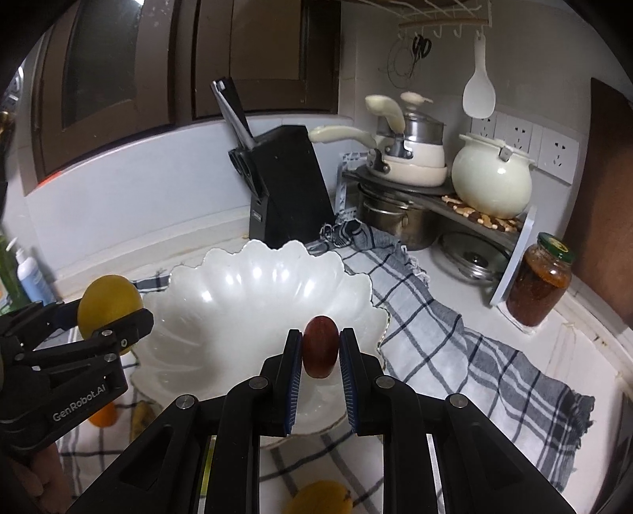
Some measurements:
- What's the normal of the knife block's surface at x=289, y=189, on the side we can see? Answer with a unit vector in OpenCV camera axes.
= (0.52, 0.46, -0.72)
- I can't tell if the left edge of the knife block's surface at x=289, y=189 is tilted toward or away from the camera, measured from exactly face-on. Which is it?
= toward
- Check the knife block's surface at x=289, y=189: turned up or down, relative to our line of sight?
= down
